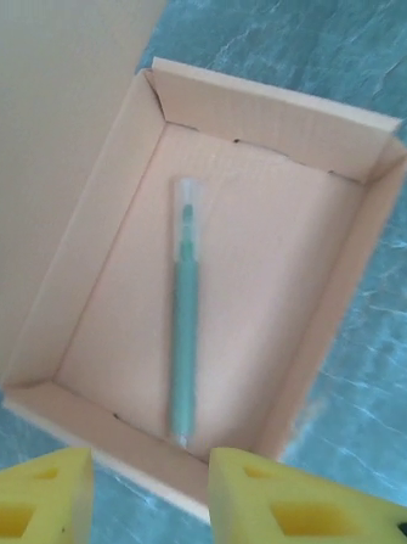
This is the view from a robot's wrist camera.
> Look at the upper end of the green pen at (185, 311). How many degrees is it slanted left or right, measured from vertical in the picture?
Right by 2 deg
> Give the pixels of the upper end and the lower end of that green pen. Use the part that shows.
(189, 178) and (181, 447)
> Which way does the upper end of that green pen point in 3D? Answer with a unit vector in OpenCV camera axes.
x=0.02, y=-0.99, z=0.17
